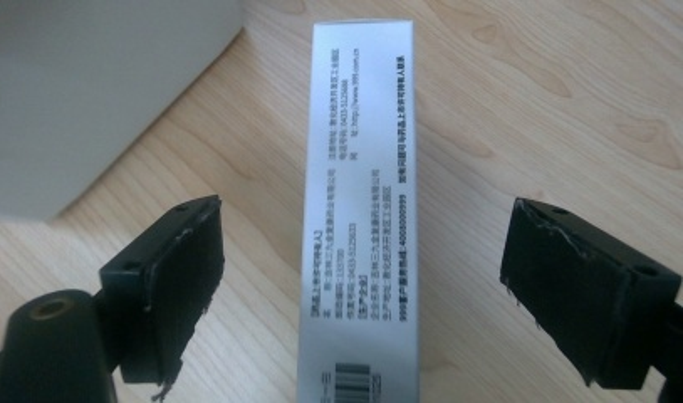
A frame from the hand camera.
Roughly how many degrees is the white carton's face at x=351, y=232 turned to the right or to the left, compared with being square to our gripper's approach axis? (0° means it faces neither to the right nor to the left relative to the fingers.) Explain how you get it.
Normal (right, down, forward): (-0.08, -0.22, -0.97)
Fingers: (-0.04, -0.31, 0.95)
Result: 9 deg left.
